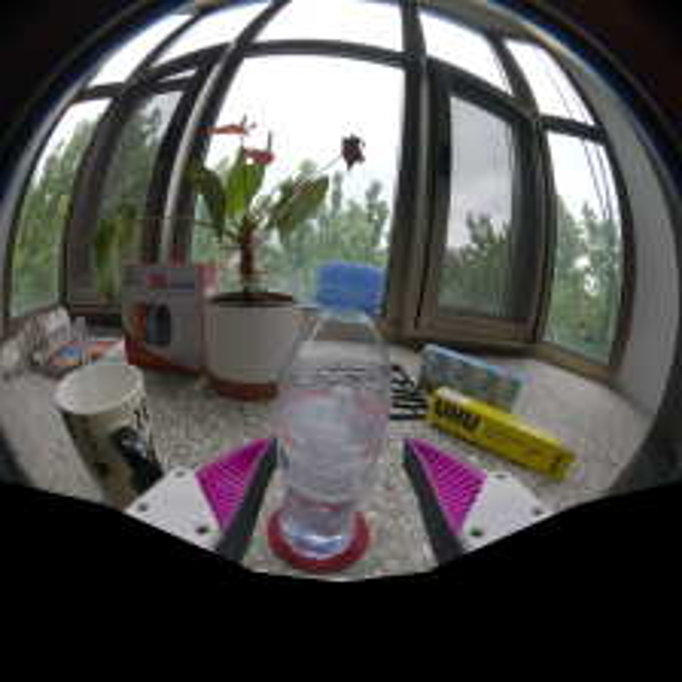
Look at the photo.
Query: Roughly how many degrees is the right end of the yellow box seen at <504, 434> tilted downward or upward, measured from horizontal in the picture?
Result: down by 25°
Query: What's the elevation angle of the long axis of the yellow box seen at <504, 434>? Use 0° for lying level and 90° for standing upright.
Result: 3°
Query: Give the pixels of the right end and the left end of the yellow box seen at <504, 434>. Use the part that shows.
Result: <570, 464> and <432, 400>
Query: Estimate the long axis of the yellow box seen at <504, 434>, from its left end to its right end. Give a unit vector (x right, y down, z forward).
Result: (0.70, 0.32, -0.64)
